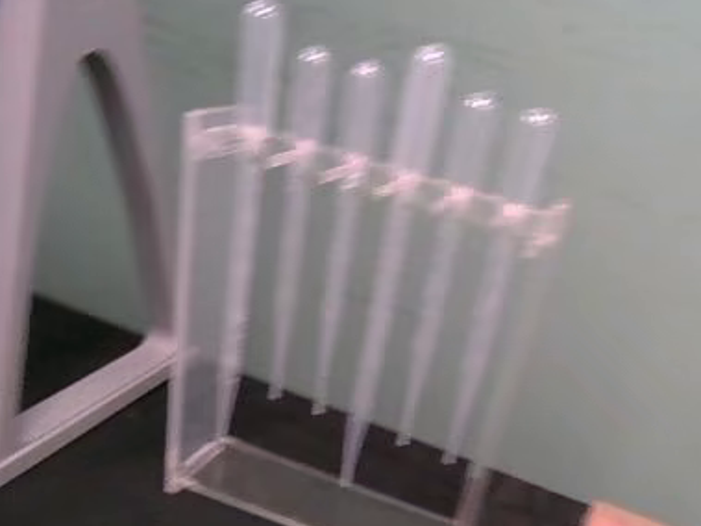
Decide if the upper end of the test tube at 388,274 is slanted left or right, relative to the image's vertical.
Right.
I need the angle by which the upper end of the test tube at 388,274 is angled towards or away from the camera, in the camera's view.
Towards by 25 degrees.
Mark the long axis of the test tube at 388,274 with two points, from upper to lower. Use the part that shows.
434,44 and 347,485
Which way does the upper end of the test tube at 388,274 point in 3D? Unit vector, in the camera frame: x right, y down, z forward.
(0.16, -0.91, -0.38)
